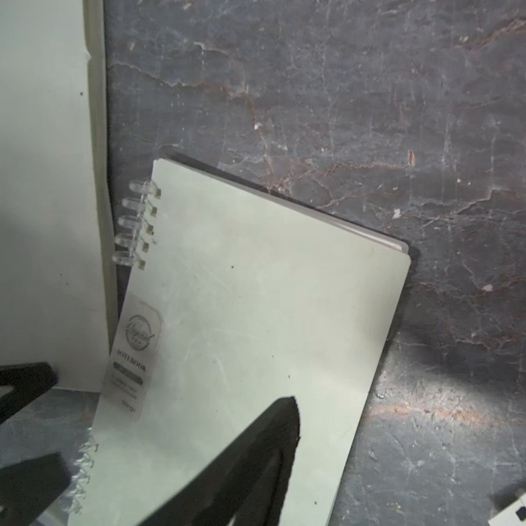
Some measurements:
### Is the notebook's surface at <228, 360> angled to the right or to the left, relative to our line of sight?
Left

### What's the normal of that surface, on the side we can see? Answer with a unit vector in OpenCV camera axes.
[-0.62, 0.05, -0.78]

